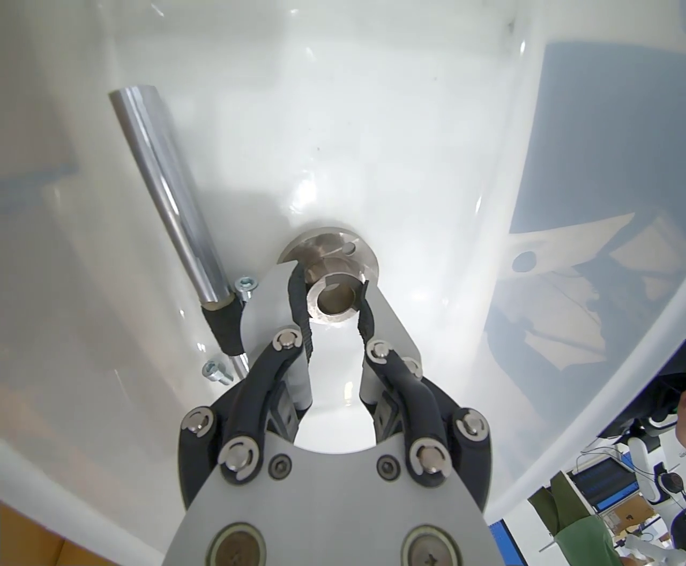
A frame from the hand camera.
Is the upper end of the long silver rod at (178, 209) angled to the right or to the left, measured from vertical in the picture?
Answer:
to the left
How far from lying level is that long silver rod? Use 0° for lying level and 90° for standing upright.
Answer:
2°
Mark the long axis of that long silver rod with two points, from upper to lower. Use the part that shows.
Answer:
(129, 86) and (219, 304)
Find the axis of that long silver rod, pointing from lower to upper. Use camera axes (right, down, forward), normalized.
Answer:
(-0.13, -0.86, -0.49)
